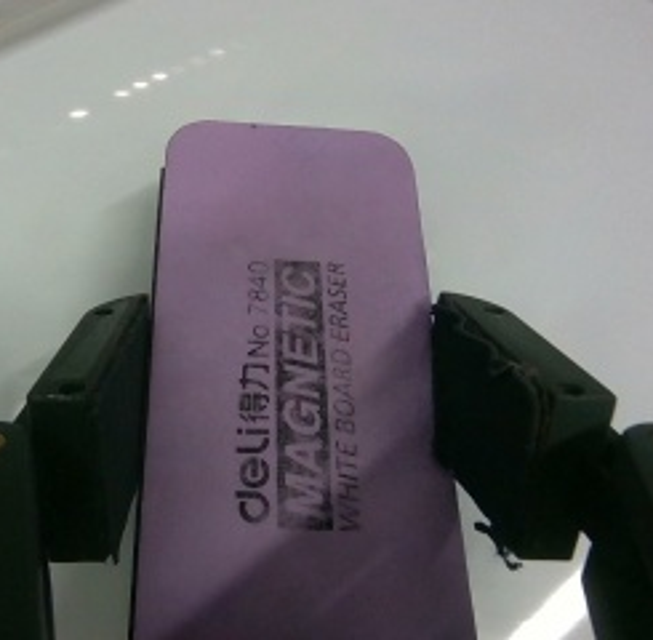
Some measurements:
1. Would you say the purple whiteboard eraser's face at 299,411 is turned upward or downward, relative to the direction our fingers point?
Upward
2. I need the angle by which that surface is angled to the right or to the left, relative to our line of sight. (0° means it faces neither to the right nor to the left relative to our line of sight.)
To the right by 12 degrees
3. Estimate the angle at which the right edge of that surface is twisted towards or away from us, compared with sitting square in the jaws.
Away from us by 5 degrees
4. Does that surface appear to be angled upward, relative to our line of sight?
Yes
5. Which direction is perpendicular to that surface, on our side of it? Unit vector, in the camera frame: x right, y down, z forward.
[0.23, -0.40, -0.89]
